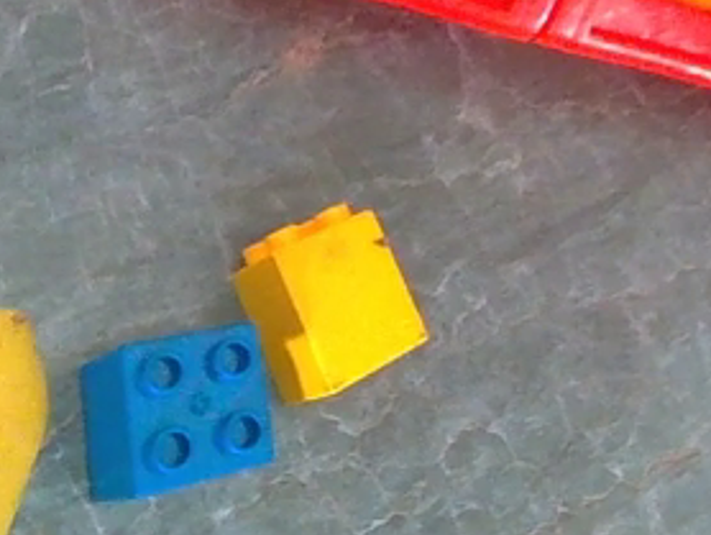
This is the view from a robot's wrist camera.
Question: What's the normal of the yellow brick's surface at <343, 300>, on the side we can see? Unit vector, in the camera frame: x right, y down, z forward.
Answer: [0.42, -0.18, -0.89]

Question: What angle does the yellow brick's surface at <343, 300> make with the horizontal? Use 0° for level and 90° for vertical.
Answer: 1 deg

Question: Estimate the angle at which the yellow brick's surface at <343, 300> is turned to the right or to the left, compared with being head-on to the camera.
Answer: right by 25 deg

